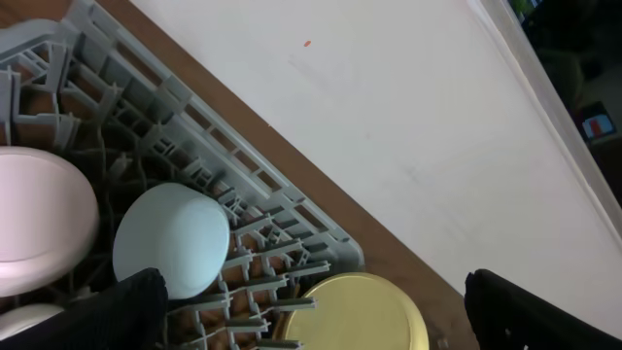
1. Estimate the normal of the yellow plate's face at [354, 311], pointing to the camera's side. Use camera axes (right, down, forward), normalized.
(-0.36, -0.74, -0.57)
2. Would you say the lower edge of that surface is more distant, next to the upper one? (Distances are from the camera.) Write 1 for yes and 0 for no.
0
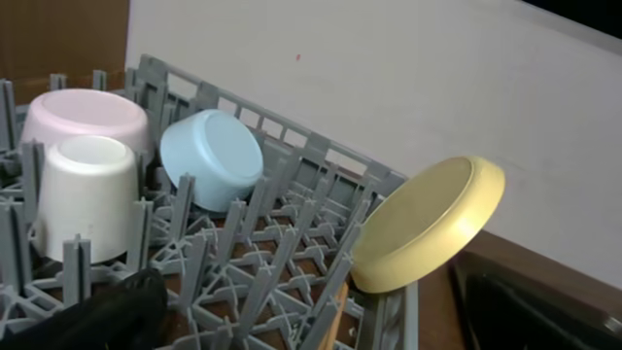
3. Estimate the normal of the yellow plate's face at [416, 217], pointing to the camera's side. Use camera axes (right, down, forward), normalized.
(-0.68, -0.73, -0.06)
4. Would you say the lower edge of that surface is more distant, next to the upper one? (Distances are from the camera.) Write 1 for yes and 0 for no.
0
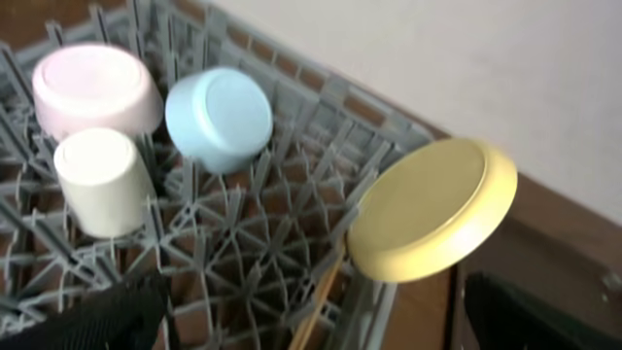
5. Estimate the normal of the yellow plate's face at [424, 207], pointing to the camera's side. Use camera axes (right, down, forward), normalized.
(-0.66, -0.70, -0.27)
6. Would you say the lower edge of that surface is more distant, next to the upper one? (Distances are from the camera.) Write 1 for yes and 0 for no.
0
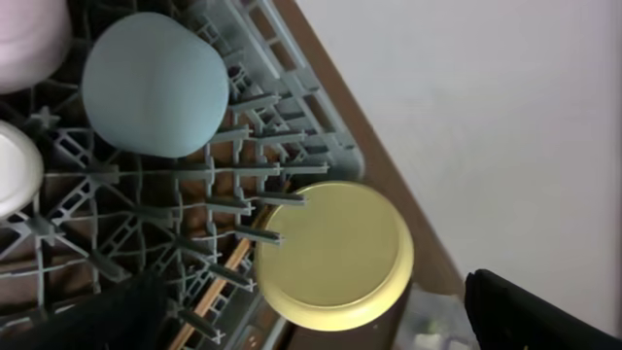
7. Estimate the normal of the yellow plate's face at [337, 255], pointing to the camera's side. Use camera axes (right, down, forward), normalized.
(-0.17, -0.65, -0.74)
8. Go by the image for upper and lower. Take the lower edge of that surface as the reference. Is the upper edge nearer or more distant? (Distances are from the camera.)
more distant
